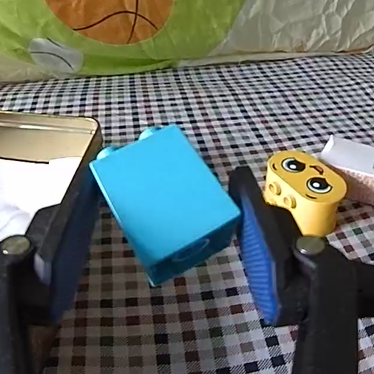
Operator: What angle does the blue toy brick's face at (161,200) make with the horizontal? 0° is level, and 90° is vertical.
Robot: 25 degrees.
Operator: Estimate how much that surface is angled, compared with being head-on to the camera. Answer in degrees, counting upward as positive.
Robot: 23
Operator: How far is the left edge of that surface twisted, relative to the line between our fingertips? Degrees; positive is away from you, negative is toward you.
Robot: 5
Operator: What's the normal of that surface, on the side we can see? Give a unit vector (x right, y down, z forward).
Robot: (-0.01, -0.42, -0.91)
